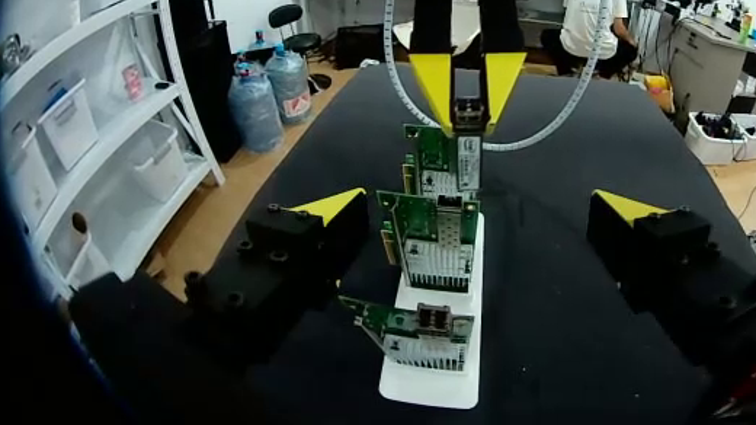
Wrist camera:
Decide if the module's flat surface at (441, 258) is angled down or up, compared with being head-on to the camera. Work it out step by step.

Normal (right, down, forward): [-0.25, 0.76, -0.59]
Result: Down

